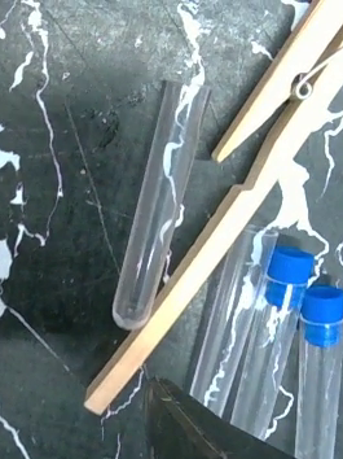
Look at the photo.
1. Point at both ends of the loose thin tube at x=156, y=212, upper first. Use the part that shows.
x=189, y=83 and x=126, y=330
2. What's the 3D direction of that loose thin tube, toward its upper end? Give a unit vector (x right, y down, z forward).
x=0.24, y=-0.95, z=-0.18
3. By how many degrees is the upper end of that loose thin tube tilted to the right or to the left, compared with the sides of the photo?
To the right by 14°
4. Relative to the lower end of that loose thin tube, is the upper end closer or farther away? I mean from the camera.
Closer
